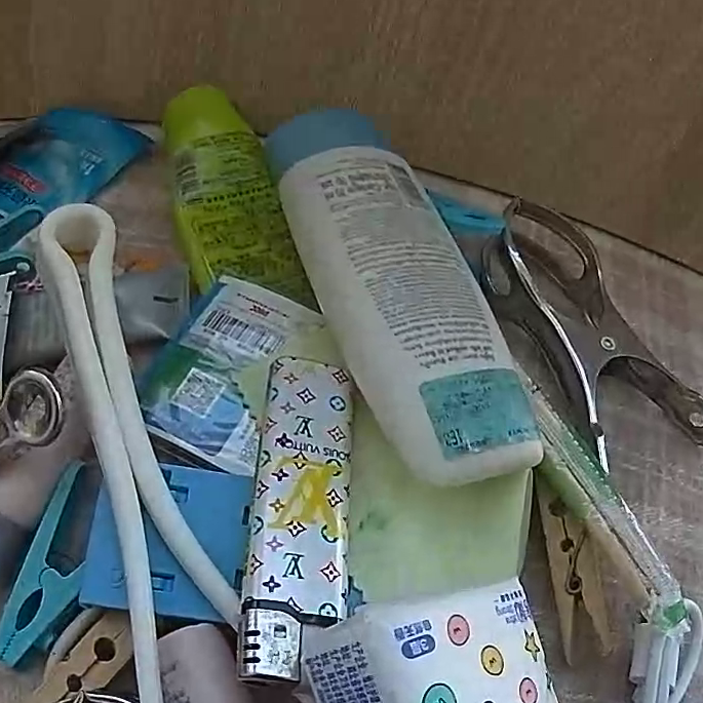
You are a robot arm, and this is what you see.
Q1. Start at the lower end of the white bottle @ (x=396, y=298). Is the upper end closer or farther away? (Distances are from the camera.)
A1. Farther away

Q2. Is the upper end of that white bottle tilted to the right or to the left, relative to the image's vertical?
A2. Left

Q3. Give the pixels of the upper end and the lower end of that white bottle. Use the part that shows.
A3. (x=308, y=110) and (x=482, y=490)

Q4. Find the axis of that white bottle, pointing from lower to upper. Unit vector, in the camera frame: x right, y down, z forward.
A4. (-0.32, -0.80, 0.51)

